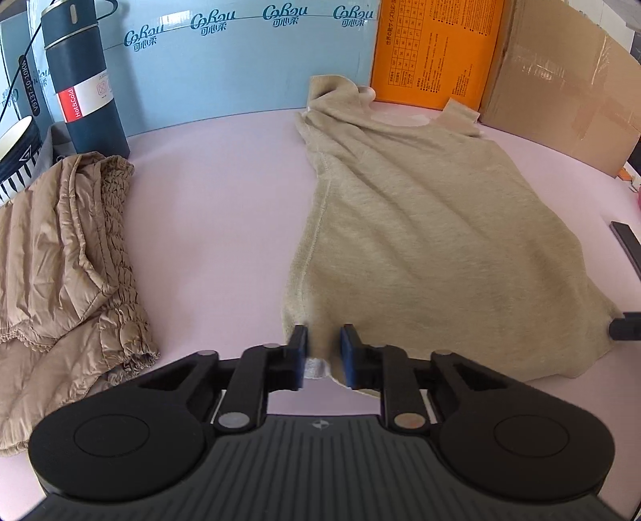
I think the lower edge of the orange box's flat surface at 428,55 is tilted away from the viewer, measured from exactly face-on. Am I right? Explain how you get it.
Normal (right, down, forward): [0.02, 0.76, -0.65]
Result: yes
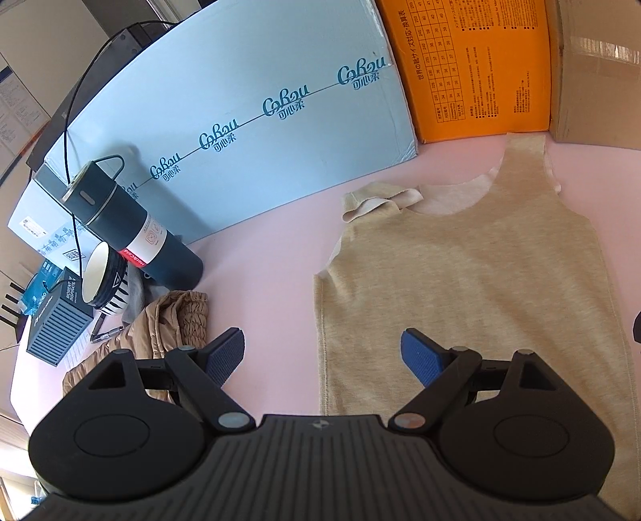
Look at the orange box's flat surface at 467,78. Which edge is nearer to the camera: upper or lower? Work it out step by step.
Normal (right, down, forward): [-0.14, 0.83, -0.54]
Result: the upper edge
